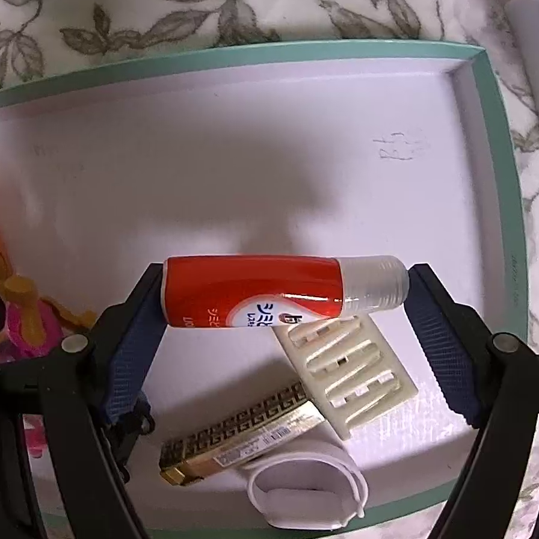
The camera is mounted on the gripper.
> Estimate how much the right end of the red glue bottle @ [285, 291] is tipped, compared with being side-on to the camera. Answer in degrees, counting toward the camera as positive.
-9
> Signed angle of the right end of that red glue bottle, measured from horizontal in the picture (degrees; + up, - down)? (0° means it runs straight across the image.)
3
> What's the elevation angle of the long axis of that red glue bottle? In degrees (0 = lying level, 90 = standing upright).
2°
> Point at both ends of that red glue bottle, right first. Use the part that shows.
[408, 279] and [161, 293]
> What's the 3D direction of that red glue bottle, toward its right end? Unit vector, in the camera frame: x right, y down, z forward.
(0.99, -0.04, 0.11)
